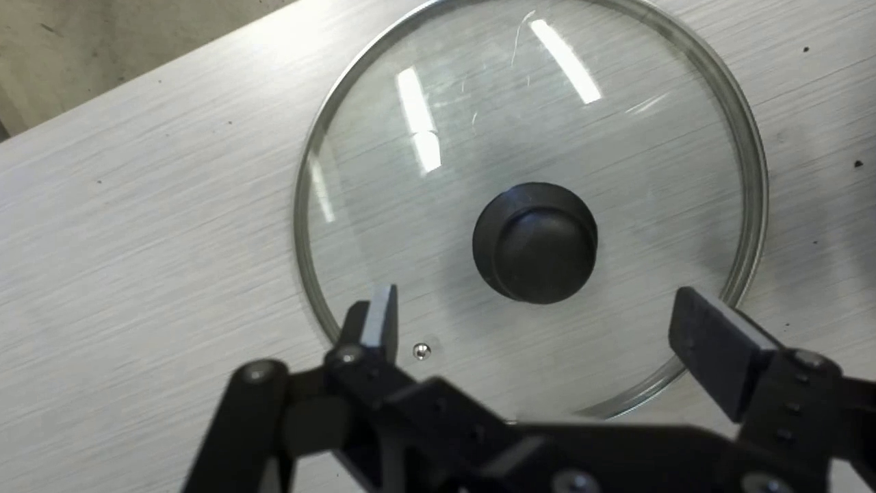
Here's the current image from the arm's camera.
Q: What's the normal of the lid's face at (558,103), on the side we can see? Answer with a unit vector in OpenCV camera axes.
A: [0.00, 0.26, -0.97]
